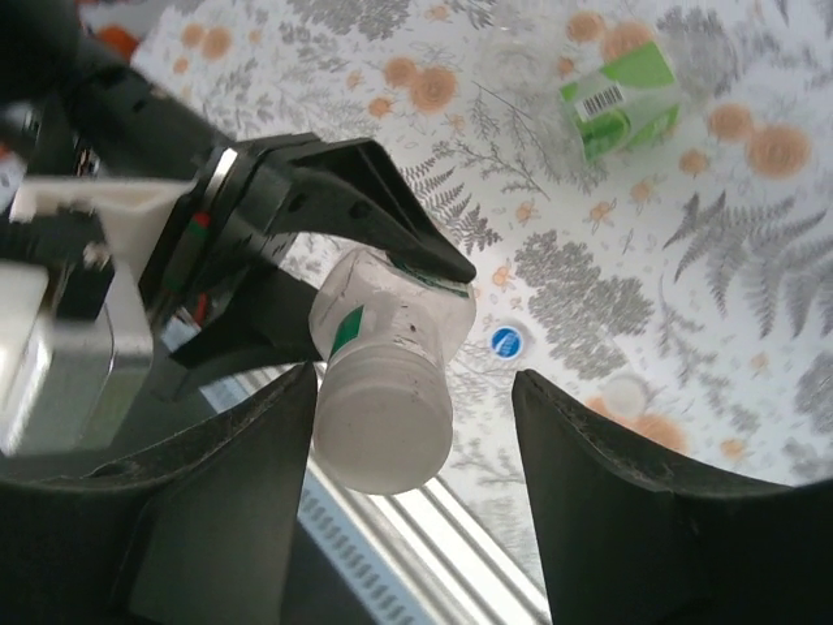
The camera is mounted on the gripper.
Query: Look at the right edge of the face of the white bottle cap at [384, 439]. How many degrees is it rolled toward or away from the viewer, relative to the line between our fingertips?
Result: Away from the viewer by 3°
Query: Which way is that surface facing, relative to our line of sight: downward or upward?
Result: Downward
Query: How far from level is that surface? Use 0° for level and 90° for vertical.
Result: 32°
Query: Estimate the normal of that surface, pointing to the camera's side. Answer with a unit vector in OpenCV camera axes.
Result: [0.04, 0.29, -0.95]
